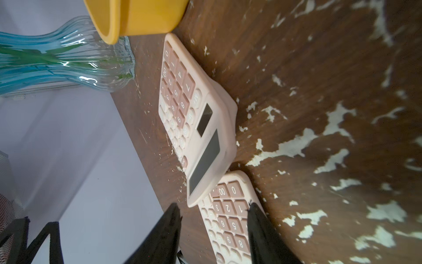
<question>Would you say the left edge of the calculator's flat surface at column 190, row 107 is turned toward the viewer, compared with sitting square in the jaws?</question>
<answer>No</answer>
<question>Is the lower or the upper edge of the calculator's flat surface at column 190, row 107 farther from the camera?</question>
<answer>Lower</answer>
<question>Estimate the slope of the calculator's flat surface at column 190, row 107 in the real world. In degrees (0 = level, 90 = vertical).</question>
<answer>8°</answer>
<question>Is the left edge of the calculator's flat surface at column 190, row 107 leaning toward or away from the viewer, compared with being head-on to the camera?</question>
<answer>Away</answer>
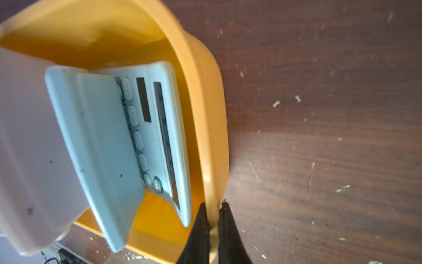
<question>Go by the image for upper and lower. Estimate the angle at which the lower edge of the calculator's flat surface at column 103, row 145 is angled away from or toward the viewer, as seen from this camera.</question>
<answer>Toward by 3°</answer>
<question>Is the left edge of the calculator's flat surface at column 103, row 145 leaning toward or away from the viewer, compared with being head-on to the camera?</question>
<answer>Toward</answer>
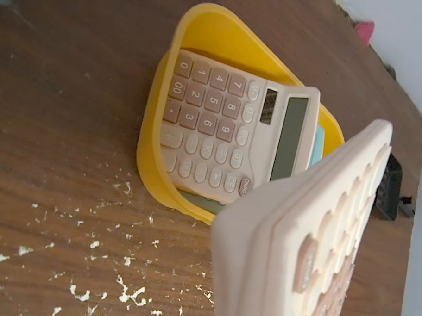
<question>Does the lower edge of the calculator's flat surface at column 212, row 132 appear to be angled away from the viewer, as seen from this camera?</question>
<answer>No</answer>
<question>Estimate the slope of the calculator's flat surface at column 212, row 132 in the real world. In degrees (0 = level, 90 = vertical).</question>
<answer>31°</answer>
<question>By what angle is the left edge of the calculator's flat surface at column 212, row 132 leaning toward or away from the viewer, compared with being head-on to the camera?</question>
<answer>Toward by 7°</answer>
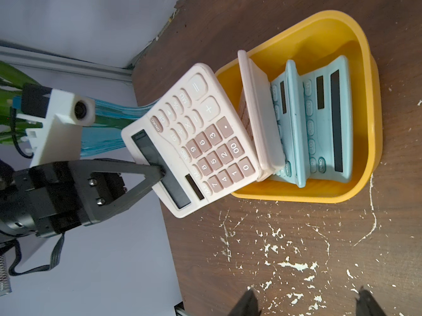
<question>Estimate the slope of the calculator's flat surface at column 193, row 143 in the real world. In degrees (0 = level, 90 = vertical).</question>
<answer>25°</answer>
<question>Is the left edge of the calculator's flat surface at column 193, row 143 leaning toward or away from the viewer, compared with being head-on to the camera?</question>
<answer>Away</answer>
